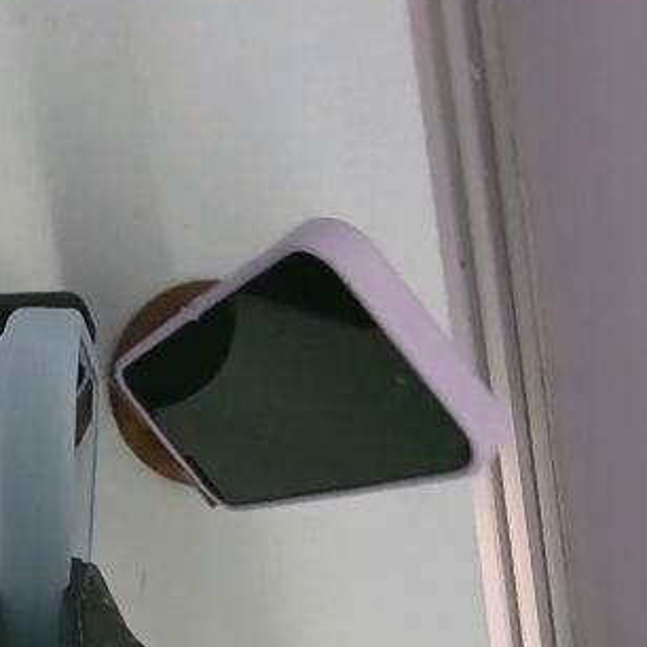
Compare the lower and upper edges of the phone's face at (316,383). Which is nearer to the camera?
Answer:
upper
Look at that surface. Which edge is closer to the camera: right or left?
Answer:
right
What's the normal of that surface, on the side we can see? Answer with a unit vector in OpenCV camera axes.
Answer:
(-0.61, 0.56, -0.57)
